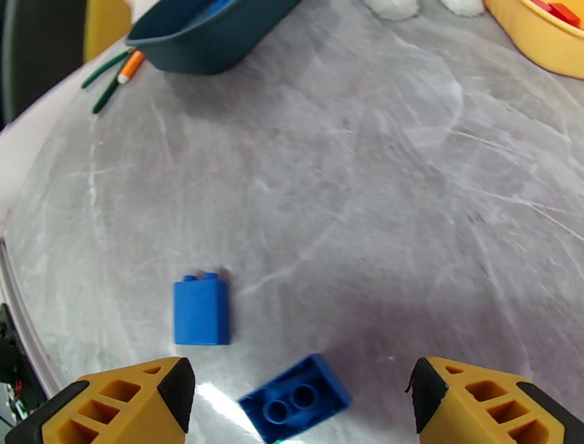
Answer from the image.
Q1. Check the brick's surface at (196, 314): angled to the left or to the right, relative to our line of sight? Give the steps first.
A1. Normal (right, down, forward): x=-0.29, y=-0.34, z=-0.90
Result: left

